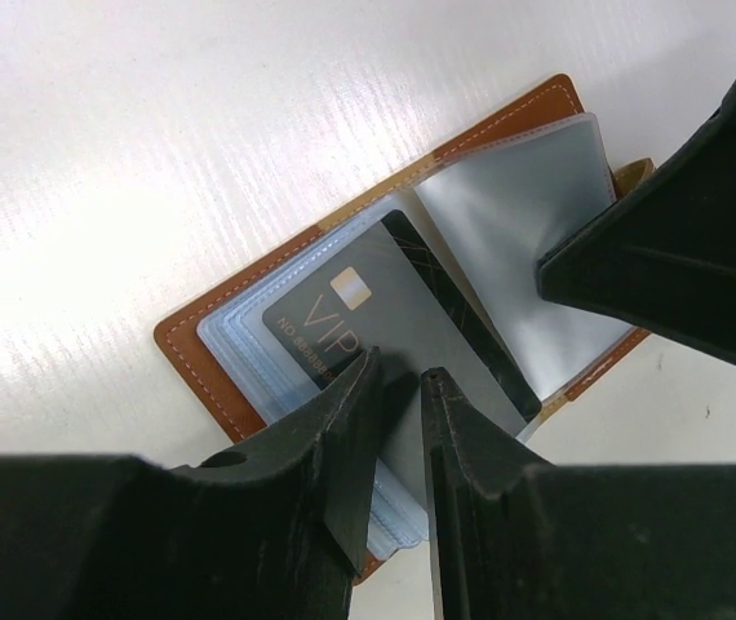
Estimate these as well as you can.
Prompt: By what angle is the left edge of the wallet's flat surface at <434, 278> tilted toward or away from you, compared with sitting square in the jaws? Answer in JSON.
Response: {"direction": "toward", "degrees": 19}

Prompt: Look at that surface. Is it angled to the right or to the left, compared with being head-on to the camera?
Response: right

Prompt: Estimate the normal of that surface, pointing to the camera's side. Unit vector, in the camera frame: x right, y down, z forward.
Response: x=0.23, y=0.03, z=-0.97

